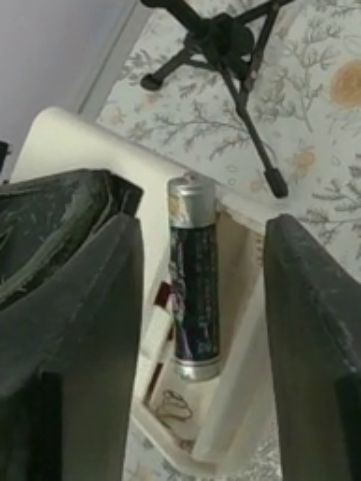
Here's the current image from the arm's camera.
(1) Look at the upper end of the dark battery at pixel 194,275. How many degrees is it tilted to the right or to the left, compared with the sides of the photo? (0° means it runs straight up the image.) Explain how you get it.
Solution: Ends: upper 192,173; lower 196,381
Result: left by 1°
